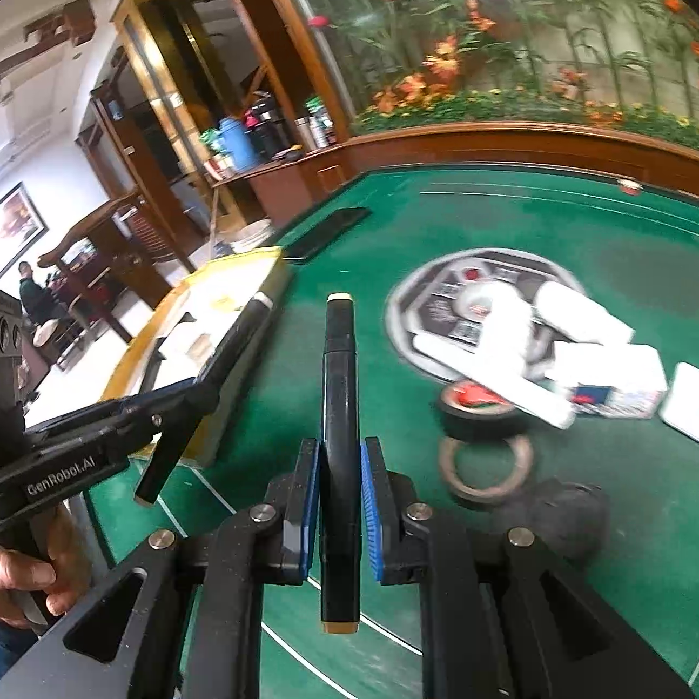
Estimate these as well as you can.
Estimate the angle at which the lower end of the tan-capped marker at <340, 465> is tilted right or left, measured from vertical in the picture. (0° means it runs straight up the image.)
1 deg right
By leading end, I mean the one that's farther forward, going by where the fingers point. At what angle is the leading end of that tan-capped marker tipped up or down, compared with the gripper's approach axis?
41 deg up
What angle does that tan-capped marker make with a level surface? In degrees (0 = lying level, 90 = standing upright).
10 deg
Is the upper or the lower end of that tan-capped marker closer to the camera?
lower
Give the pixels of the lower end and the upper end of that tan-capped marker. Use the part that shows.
<342, 633> and <338, 293>
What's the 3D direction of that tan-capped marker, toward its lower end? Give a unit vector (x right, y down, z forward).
[0.03, 0.81, -0.59]
